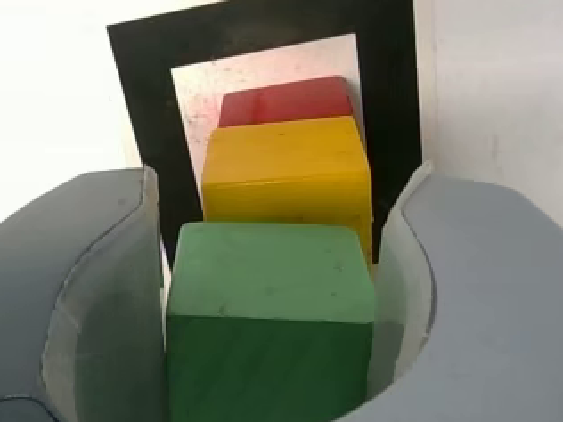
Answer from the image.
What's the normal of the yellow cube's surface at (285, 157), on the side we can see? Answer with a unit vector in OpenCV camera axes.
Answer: (-0.09, -0.87, -0.49)
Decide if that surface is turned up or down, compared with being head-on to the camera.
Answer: up
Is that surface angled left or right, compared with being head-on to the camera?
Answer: left
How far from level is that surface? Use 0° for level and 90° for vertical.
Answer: 88°
